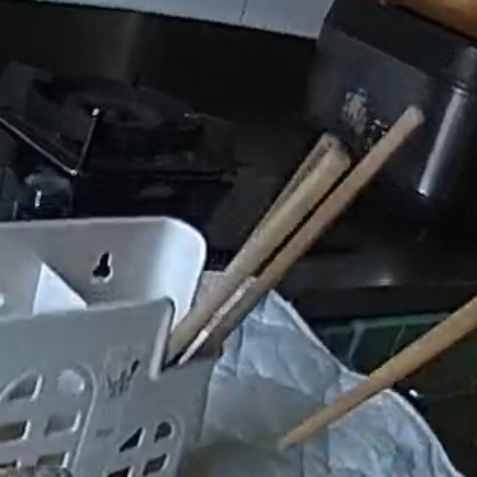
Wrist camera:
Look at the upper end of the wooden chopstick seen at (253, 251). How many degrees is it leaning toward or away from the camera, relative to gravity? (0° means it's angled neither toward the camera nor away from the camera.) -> 24 degrees toward
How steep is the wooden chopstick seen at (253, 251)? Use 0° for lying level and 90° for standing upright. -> 62 degrees
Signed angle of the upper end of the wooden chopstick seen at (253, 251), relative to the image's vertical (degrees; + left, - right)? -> -40
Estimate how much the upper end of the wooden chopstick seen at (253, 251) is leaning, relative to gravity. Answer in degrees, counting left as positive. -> -17
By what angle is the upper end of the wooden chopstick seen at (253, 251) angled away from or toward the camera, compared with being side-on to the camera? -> 43 degrees toward
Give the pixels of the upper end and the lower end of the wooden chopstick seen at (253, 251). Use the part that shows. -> (342, 145) and (164, 358)
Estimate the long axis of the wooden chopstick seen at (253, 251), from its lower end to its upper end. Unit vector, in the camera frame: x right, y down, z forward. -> x=0.46, y=-0.58, z=-0.67
